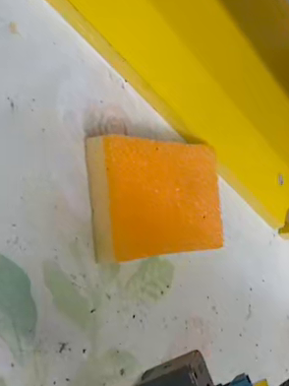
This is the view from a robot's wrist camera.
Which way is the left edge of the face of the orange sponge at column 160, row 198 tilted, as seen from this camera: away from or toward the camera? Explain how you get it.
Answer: Normal (right, down, forward): x=0.76, y=-0.11, z=-0.64
Result: Toward.
